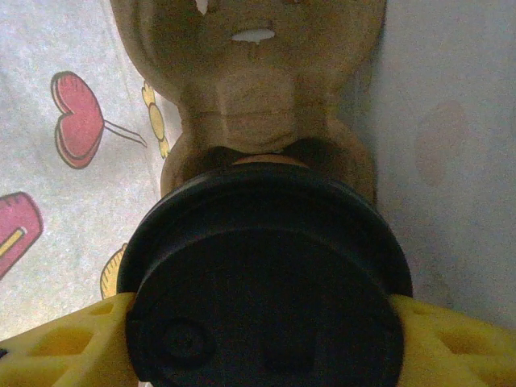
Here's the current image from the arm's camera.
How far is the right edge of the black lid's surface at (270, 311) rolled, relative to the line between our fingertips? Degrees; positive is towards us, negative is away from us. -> 1
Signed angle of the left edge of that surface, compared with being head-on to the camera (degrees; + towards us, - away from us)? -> 0
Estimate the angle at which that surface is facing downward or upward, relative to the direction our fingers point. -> Up by 8°
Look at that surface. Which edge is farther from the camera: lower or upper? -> Lower
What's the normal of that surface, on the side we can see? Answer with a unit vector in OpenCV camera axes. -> x=-0.03, y=0.30, z=-0.95
